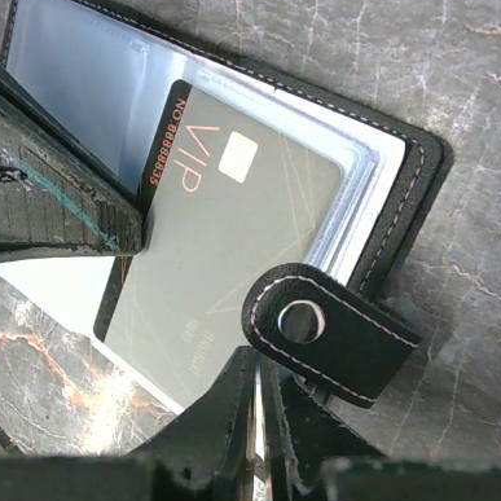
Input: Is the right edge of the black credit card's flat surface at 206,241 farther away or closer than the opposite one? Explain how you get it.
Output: Normal (right, down, forward): x=-0.52, y=0.07, z=-0.85
Result: Closer.
